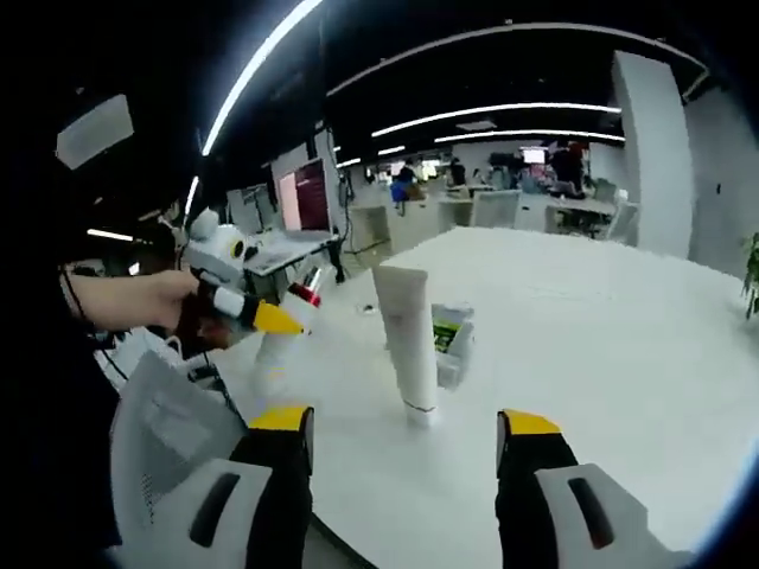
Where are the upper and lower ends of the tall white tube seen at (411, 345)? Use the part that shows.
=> (397, 263) and (424, 426)
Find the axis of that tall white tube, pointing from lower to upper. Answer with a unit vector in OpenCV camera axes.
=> x=-0.19, y=-0.93, z=-0.31
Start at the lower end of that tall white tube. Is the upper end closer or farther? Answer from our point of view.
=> Closer.
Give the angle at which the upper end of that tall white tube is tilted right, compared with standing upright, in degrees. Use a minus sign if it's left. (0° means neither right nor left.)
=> -1
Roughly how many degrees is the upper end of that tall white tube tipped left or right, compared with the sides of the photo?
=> 9 deg left.
